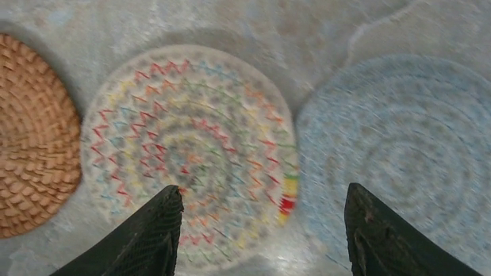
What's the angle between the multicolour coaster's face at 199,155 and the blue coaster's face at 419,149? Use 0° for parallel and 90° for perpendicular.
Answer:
1°
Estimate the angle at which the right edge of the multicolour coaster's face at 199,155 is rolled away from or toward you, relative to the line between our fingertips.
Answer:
4° toward
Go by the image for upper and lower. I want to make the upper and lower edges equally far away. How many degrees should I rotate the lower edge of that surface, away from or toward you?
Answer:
turn it 18° toward me
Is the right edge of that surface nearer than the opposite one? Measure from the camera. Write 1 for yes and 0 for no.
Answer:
1
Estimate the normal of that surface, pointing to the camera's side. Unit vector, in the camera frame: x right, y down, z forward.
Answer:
(-0.13, 0.25, -0.96)
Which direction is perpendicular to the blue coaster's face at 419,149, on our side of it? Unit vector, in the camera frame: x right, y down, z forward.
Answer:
(-0.14, 0.25, -0.96)
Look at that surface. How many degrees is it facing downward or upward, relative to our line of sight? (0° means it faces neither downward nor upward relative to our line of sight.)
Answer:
17° down
